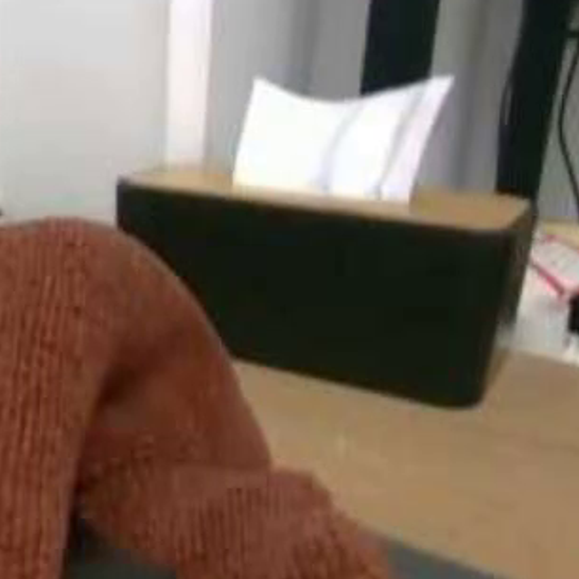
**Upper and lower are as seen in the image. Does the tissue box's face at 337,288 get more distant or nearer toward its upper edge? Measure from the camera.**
nearer

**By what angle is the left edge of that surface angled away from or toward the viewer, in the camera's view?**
16° away

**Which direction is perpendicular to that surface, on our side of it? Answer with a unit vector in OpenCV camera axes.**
(-0.30, 0.26, -0.92)

